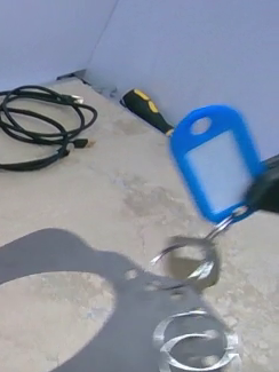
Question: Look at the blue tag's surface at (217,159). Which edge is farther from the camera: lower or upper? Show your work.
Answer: Normal (right, down, forward): [0.37, 0.28, -0.88]
Result: lower

